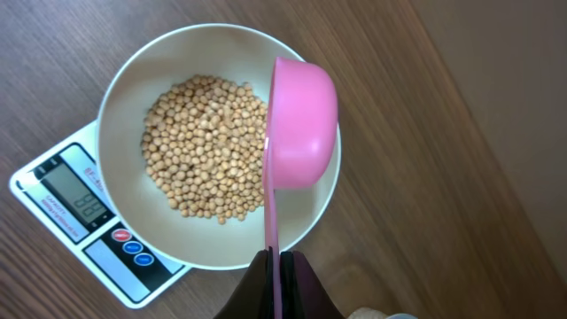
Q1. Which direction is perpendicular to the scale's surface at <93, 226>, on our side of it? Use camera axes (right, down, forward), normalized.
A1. [0.27, 0.07, -0.96]

